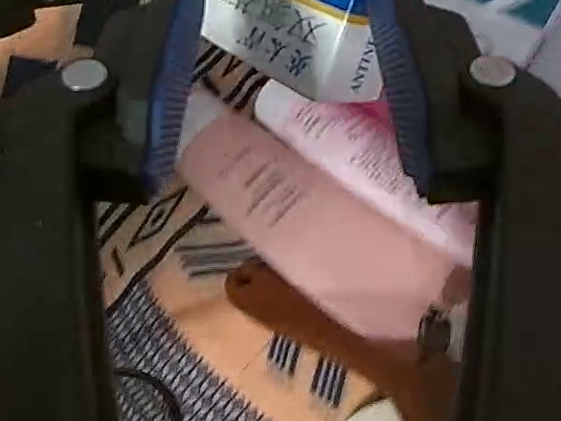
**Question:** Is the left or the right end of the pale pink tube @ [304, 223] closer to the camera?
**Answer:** the right end

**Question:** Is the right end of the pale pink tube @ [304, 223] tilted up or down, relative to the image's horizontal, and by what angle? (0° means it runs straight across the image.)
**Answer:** 38 degrees down

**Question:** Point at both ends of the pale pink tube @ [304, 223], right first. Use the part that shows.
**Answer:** [444, 322] and [175, 108]

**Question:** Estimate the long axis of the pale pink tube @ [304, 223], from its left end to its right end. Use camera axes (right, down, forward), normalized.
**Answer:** [0.70, 0.64, -0.33]

